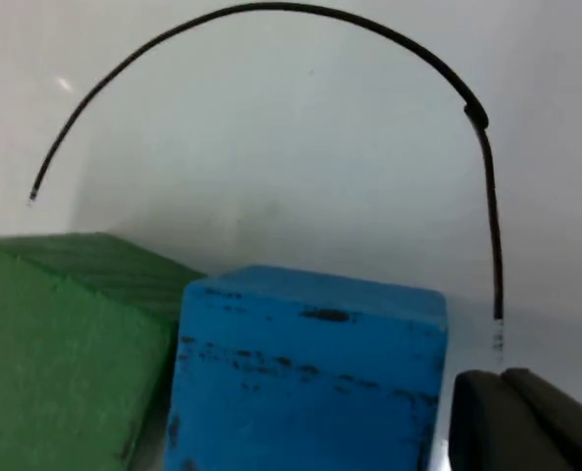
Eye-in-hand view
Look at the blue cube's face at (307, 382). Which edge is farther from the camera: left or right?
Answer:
the left edge
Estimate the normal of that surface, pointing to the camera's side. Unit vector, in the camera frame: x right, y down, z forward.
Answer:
[-0.24, -0.03, -0.97]
